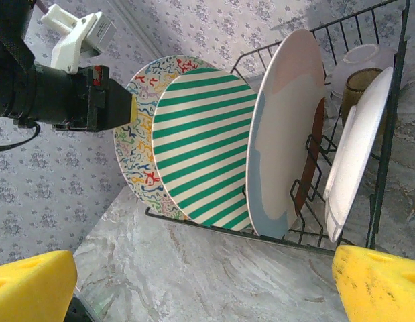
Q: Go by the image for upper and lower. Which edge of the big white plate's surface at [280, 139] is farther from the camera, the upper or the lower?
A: the lower edge
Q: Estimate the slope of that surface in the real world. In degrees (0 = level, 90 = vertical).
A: 76 deg
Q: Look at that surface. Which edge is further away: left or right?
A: the right edge
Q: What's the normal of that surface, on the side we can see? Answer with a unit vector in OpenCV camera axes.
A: x=0.80, y=0.17, z=-0.57
